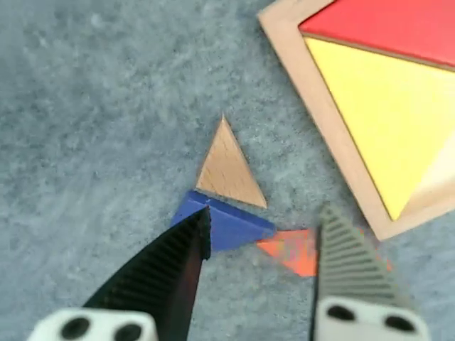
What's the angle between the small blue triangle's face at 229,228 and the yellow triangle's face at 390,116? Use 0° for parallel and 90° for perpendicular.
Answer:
2 degrees.
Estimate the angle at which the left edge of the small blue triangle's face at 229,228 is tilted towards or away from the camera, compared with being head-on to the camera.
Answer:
1 degree towards the camera.
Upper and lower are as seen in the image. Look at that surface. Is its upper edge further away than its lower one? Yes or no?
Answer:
No.
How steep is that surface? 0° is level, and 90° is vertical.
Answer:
1 degree.
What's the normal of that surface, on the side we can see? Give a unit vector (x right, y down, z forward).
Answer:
[0.01, 0.51, -0.86]
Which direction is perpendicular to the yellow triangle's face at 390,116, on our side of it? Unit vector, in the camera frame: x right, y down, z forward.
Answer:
[0.00, 0.49, -0.87]
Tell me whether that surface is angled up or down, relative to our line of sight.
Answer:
Down.
